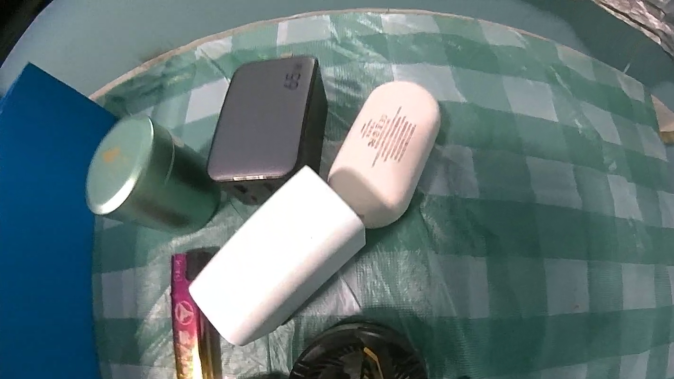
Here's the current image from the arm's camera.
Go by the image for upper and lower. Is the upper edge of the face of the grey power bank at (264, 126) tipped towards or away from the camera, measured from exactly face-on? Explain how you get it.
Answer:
Normal (right, down, forward): [-0.09, -0.31, -0.95]
Result: Away
